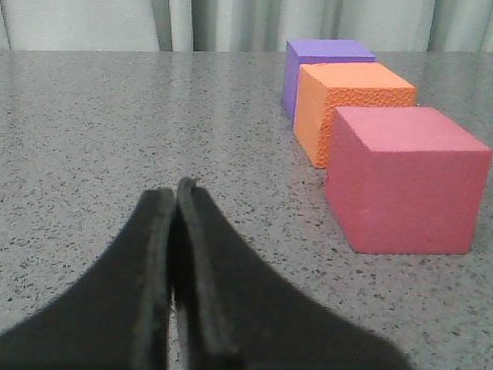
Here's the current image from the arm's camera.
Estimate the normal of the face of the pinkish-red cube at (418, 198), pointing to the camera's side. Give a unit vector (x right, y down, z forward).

[0.09, 0.50, -0.86]

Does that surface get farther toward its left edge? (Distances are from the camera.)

no

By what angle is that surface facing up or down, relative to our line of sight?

33 degrees down

